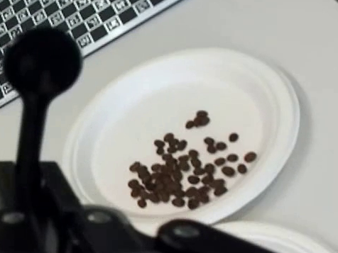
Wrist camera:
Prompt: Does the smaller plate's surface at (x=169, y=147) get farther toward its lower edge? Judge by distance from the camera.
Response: No.

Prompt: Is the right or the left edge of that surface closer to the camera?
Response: Right.

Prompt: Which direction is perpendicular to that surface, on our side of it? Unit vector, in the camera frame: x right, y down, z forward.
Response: x=-0.34, y=-0.58, z=-0.74

